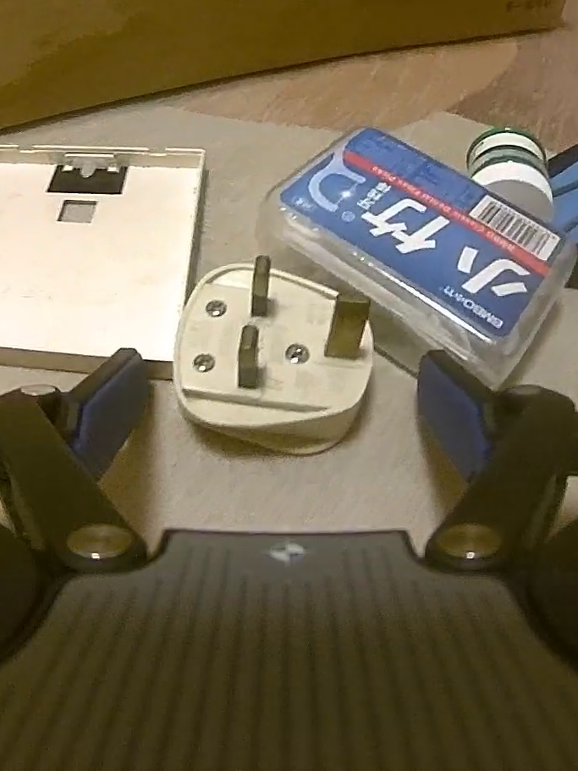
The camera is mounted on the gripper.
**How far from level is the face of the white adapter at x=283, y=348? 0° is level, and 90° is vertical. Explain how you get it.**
Normal (right, down, forward): [0.09, -0.47, -0.88]
Up: [0.06, -0.49, -0.87]
Result: 2 degrees

